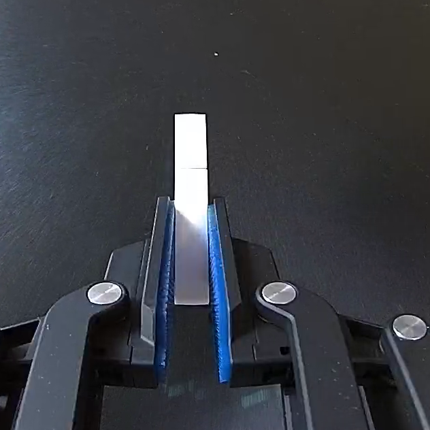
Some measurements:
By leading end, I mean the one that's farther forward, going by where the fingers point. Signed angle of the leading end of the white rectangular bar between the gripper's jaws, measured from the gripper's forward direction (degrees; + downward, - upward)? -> -46
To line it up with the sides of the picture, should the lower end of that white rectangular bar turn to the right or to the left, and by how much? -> 0°.
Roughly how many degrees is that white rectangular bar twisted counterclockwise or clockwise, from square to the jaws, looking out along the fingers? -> 0°.
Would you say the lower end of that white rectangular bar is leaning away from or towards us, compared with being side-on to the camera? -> Towards us.
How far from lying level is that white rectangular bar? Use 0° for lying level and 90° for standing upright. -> 3°.
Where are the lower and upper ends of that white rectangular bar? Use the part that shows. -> <191, 305> and <190, 113>
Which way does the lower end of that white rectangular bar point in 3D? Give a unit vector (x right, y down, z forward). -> (0.02, 0.97, -0.25)
